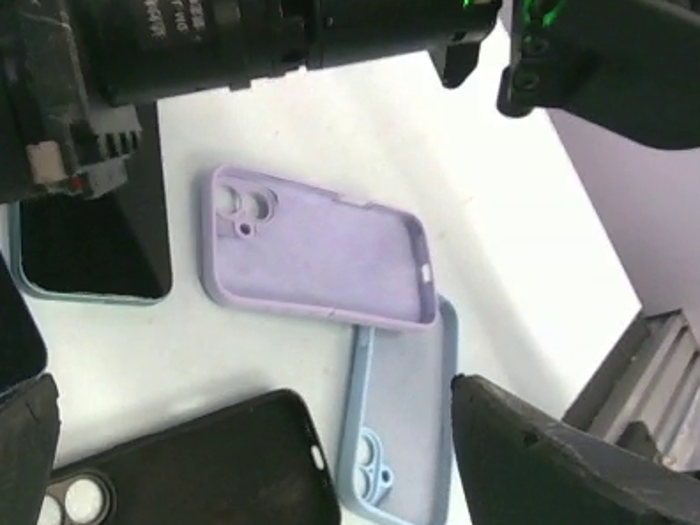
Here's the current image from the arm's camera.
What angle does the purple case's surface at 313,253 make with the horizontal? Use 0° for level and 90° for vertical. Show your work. Normal (right, down, forward): [0.63, -0.36, -0.68]
Up: [0.72, -0.32, -0.62]
Result: 7 deg
